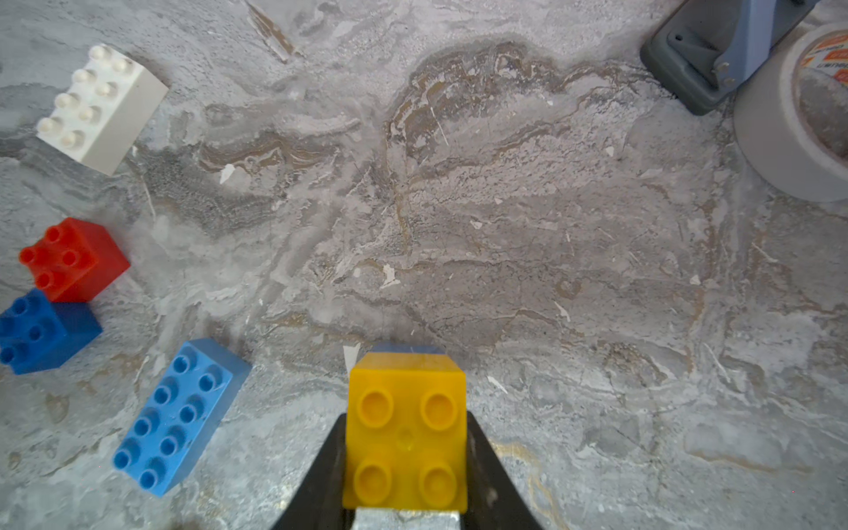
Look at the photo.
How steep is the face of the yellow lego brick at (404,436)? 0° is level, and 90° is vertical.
5 deg.
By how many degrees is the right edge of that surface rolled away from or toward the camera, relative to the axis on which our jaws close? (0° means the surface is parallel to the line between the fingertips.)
2 deg away.
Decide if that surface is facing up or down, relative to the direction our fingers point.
Up.
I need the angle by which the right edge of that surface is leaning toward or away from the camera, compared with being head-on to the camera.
1 deg away.
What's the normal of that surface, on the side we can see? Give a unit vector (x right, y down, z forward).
x=0.08, y=-0.20, z=-0.98
